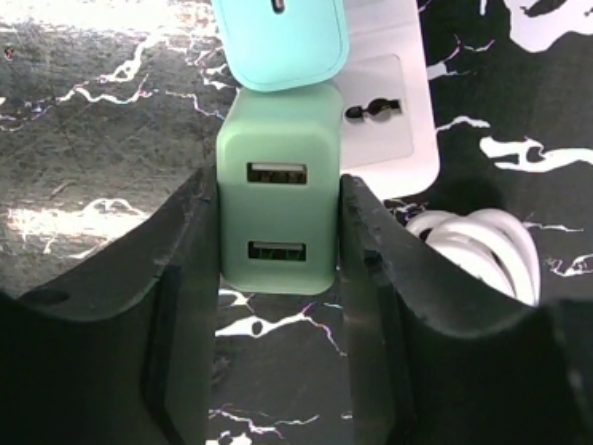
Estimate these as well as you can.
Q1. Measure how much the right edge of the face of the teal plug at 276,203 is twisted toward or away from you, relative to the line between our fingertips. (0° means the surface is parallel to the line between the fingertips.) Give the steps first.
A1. Normal (right, down, forward): (-0.10, 0.40, -0.91)
Line between the fingertips: (1.00, 0.01, 0.02)
Result: 6° toward

